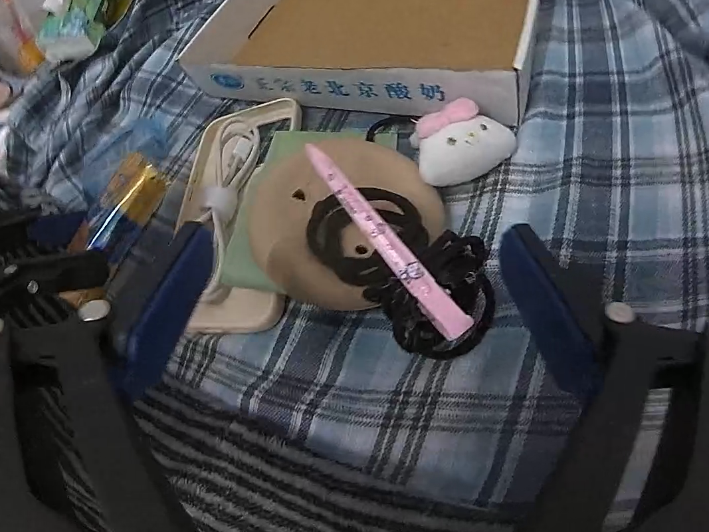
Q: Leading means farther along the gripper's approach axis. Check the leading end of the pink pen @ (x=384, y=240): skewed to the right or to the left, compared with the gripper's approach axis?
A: to the left
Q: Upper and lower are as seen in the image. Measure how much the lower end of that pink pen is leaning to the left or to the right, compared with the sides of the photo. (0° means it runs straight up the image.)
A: to the right by 39°
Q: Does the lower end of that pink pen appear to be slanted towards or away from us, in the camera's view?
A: towards us
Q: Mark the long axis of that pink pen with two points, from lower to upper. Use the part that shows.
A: (x=464, y=334) and (x=307, y=143)
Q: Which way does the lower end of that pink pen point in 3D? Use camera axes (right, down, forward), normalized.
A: [0.59, 0.78, -0.19]
